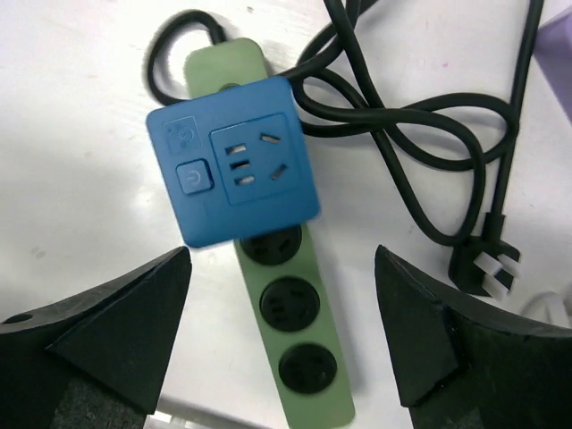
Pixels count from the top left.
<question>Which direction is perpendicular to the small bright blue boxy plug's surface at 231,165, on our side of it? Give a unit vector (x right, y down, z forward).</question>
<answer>(-0.06, 0.20, -0.98)</answer>
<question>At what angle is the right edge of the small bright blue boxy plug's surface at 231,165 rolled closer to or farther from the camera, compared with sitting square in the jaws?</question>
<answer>1° closer to the camera.</answer>
